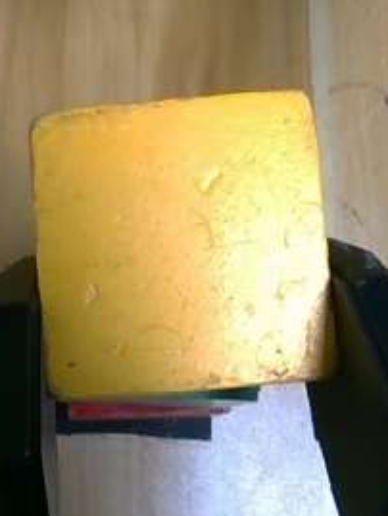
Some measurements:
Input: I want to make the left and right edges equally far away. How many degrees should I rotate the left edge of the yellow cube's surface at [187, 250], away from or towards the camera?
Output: turn it 7° away from the camera
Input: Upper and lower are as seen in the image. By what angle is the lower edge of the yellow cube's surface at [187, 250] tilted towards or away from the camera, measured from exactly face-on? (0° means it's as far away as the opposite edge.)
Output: 8° towards
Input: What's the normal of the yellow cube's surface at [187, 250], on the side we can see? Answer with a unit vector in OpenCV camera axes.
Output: [0.12, -0.12, -0.99]
